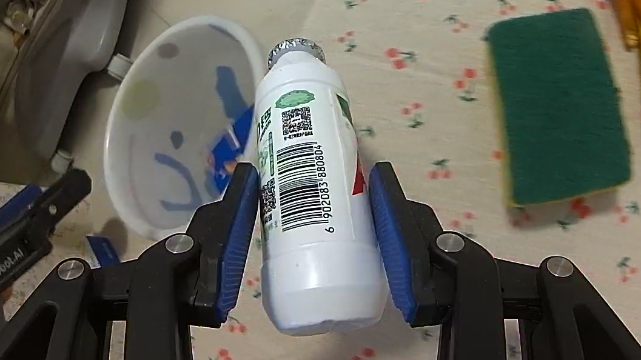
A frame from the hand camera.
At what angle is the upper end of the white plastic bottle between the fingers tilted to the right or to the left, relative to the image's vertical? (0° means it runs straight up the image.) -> 7° left
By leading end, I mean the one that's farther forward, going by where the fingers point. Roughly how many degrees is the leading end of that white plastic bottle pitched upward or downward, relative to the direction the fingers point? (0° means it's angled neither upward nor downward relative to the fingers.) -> 37° up
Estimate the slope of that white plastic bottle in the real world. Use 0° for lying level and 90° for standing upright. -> 11°
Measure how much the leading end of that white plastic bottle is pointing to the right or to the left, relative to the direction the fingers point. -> 8° left
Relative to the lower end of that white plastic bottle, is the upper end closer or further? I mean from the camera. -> Further
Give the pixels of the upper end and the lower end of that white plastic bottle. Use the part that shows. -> (294, 38) and (330, 333)
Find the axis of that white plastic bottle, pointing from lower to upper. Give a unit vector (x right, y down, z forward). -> [-0.12, -0.92, 0.38]
